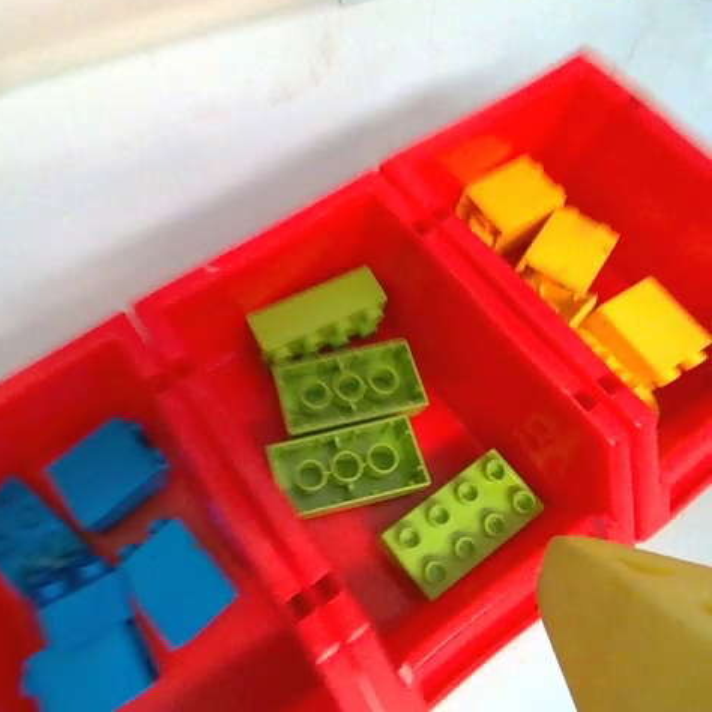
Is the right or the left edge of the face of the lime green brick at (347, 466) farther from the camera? the right edge
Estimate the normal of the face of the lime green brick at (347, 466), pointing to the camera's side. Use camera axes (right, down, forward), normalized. x=0.18, y=-0.27, z=-0.95
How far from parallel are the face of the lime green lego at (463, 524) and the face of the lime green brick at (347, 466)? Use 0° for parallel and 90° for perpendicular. 7°
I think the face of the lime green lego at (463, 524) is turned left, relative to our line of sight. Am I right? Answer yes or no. no
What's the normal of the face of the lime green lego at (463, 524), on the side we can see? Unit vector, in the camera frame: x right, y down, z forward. x=0.16, y=-0.39, z=-0.91
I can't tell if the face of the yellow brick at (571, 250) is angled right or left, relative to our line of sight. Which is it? right
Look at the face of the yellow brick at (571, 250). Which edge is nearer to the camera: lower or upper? the lower edge
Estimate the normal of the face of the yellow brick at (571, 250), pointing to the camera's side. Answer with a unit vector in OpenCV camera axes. x=0.18, y=-0.38, z=-0.91
